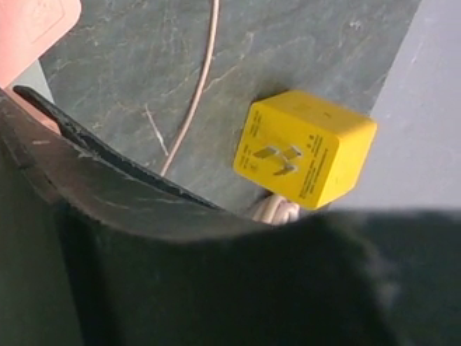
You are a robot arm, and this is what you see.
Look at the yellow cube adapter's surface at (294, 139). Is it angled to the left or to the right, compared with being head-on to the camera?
left
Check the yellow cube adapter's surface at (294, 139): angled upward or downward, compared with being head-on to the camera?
down
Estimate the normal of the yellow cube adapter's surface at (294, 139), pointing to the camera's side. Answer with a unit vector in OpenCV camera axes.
[-0.46, 0.26, -0.85]
